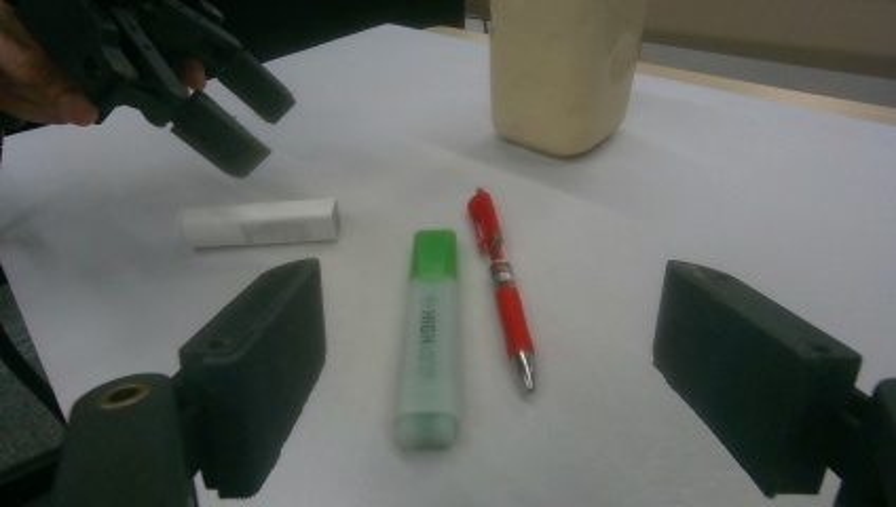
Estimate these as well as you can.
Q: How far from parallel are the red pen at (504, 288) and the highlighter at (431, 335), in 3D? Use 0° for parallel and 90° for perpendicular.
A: 5°
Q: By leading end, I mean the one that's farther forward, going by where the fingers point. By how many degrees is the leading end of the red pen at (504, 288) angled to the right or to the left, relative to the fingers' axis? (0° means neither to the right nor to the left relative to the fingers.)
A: left by 6°
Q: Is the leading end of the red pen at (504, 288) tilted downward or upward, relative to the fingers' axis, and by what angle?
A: up by 21°
